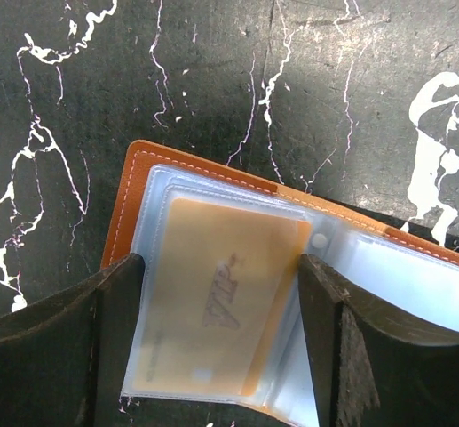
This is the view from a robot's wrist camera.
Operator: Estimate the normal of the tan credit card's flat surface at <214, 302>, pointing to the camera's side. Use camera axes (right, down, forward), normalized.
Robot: (0.13, 0.37, -0.92)
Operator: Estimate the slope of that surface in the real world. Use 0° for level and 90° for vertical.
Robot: 15°
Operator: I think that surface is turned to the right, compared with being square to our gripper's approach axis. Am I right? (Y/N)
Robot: Y
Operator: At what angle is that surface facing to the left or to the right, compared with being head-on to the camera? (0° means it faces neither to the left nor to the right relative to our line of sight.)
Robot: 7° to the right
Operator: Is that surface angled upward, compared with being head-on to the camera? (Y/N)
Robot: N
